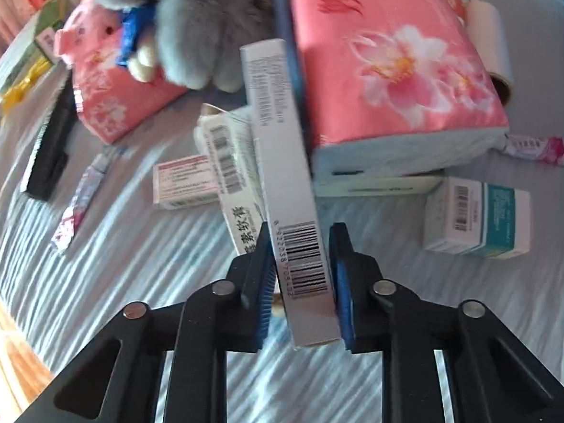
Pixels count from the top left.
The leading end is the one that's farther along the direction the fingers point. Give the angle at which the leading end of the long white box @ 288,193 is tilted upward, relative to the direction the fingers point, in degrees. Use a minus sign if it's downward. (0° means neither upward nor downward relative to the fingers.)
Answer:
60
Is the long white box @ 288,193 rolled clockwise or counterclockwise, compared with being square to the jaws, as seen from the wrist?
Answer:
CCW.
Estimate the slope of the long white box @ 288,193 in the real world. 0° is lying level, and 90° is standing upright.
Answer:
13°.
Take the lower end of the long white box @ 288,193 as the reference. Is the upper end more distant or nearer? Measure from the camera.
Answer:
More distant.
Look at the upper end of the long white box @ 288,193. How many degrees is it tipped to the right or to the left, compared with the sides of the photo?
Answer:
11° left.
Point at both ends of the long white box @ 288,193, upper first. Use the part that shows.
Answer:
261,40 and 319,345
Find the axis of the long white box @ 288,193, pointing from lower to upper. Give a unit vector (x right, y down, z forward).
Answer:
x=-0.18, y=-0.98, z=0.09
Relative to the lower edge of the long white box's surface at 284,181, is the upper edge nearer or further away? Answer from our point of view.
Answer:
Further away.
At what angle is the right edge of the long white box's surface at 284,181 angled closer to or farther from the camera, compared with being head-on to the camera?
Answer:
4° closer.
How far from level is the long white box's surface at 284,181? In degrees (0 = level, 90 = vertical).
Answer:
13°.
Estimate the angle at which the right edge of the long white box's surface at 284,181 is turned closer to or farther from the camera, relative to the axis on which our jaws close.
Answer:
0°.
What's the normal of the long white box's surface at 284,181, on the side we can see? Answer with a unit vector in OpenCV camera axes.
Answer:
x=-0.07, y=-0.07, z=-0.99
